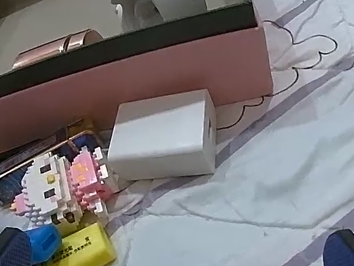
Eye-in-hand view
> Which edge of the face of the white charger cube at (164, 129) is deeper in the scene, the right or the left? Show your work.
Normal (right, down, forward): x=-0.33, y=-0.57, z=-0.75
Result: The left edge
